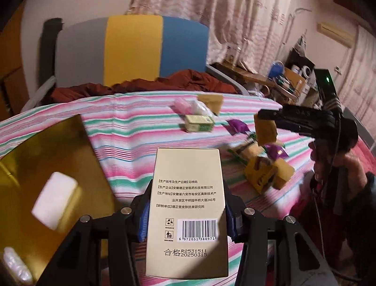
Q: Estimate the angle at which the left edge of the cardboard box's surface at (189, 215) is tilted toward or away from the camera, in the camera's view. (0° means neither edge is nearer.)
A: 2° toward
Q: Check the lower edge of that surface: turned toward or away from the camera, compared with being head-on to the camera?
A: toward
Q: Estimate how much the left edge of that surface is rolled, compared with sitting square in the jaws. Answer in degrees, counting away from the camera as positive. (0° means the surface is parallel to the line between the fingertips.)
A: 0
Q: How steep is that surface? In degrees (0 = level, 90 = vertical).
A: 12°
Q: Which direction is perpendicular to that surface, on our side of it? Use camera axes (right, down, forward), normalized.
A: (0.01, -0.67, -0.74)
